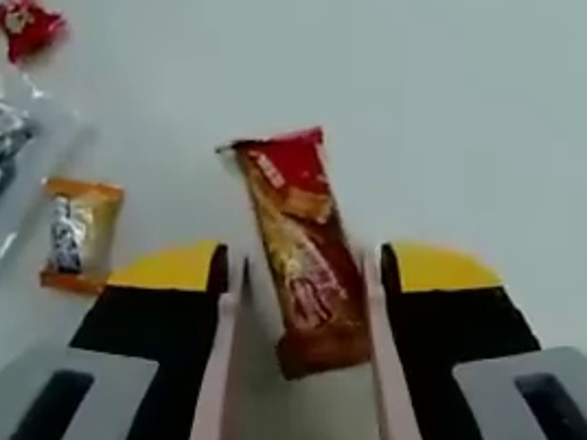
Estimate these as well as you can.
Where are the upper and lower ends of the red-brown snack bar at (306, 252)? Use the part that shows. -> (277, 133) and (337, 370)
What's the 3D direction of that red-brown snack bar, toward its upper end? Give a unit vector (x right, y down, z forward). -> [-0.22, -0.96, 0.19]
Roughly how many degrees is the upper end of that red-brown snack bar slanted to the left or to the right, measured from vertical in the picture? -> 14 degrees left
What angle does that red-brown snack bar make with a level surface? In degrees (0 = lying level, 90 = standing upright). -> 1 degree
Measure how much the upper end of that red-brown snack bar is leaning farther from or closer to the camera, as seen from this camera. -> 7 degrees farther
